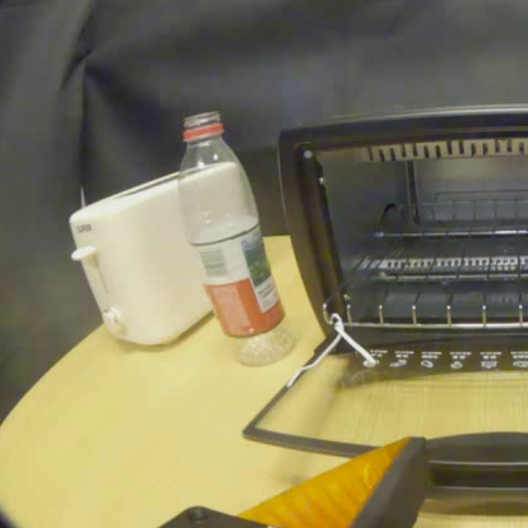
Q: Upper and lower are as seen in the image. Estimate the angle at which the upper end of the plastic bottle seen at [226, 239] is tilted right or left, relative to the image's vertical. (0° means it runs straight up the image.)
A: Left by 16°
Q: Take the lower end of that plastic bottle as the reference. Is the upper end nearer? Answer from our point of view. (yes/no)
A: Yes
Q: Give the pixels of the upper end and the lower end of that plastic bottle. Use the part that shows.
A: [202, 112] and [272, 362]
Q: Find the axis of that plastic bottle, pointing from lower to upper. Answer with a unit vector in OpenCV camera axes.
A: x=-0.27, y=-0.92, z=-0.28
